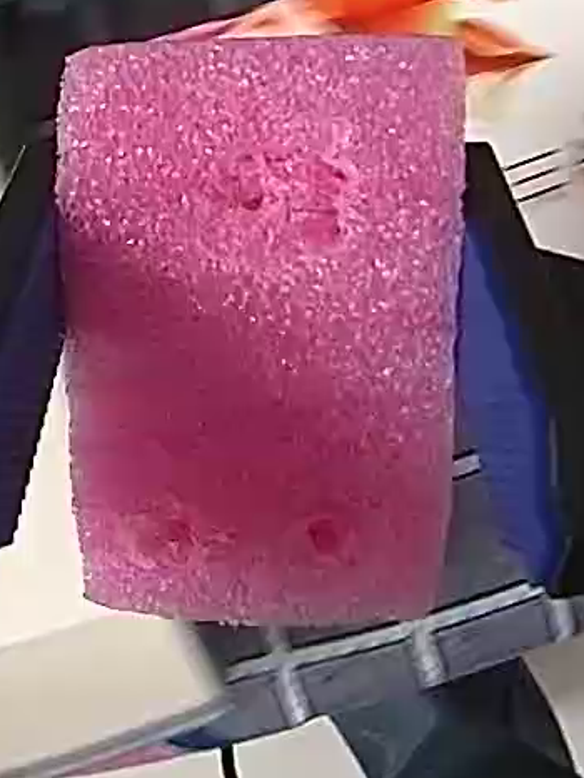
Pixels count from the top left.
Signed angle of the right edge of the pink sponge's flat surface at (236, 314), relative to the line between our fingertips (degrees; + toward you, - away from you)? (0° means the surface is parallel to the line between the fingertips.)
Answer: 4
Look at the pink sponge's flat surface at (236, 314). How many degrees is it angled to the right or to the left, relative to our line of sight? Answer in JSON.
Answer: {"direction": "left", "degrees": 4}
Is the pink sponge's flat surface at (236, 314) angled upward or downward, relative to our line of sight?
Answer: Down.
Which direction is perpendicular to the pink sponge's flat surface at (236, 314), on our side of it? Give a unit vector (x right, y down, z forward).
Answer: (-0.01, 0.27, -0.96)
